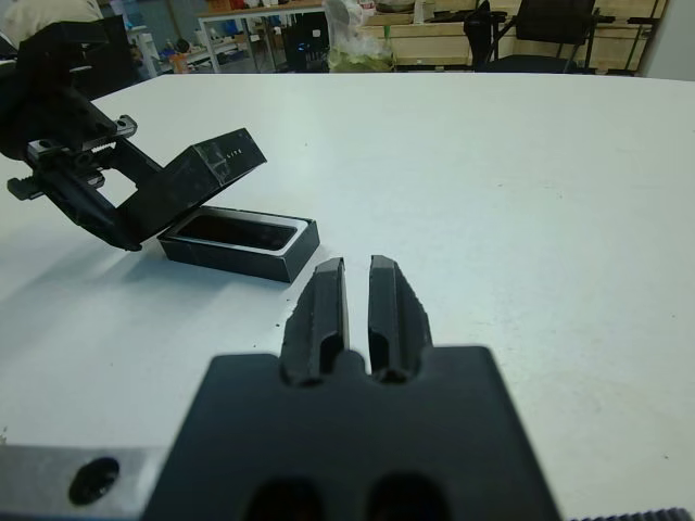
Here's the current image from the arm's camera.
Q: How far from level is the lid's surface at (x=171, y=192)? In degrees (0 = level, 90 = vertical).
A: 73°
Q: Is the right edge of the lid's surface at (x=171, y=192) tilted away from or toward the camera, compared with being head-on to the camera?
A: toward the camera
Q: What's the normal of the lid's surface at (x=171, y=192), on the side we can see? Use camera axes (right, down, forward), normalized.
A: (-0.29, 0.40, -0.87)
